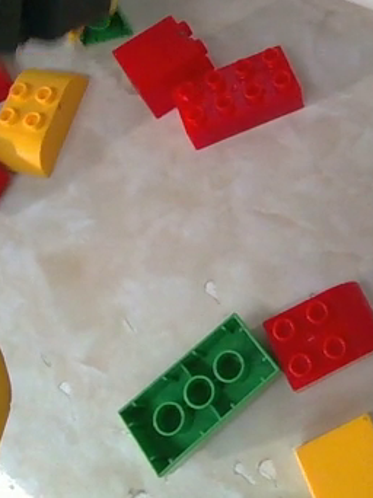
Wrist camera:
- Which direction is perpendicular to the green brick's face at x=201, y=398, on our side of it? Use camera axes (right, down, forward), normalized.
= [-0.24, -0.26, -0.93]
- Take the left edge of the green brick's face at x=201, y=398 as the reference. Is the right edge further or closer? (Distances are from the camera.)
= closer
